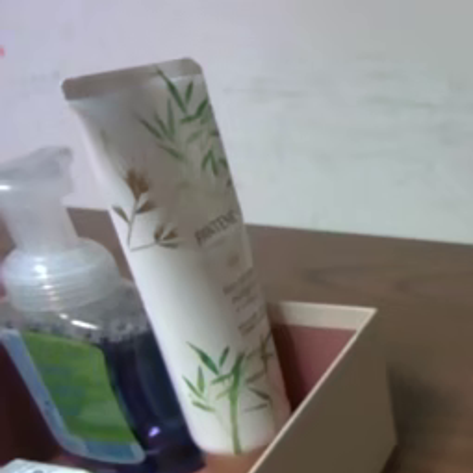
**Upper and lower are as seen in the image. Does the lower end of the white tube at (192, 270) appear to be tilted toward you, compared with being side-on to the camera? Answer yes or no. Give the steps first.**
Ends: lower (248, 453); upper (128, 60)
Axis, upper to lower (right, down, forward): (0.19, 0.95, 0.25)
Result: no

